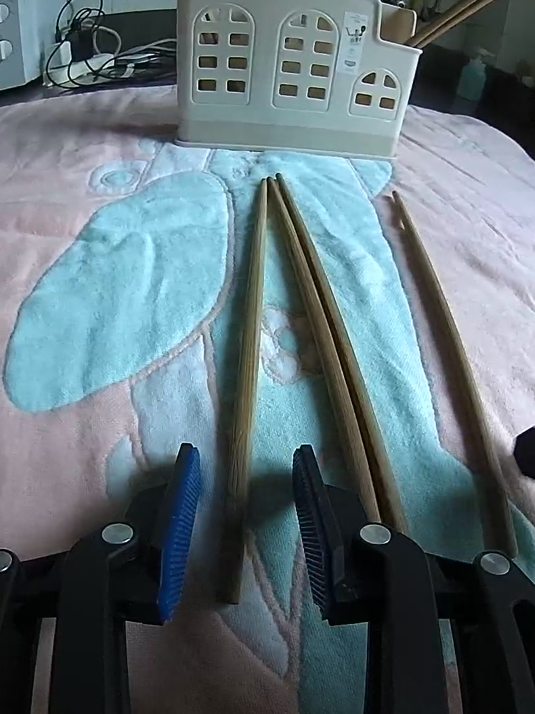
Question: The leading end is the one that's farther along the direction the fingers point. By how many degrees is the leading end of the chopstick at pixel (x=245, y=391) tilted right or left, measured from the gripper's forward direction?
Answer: right by 5 degrees

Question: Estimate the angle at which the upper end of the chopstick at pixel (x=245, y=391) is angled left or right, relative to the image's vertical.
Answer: right by 5 degrees

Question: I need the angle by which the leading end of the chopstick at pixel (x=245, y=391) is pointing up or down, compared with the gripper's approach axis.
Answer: up by 37 degrees

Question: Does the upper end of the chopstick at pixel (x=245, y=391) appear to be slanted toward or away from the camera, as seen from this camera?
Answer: away from the camera

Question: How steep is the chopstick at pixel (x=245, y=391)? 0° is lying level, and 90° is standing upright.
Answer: 1 degree

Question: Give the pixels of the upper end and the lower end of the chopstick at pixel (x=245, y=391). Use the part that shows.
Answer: (x=264, y=178) and (x=226, y=602)

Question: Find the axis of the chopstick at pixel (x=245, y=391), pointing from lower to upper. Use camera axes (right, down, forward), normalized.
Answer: [0.04, -0.79, 0.61]

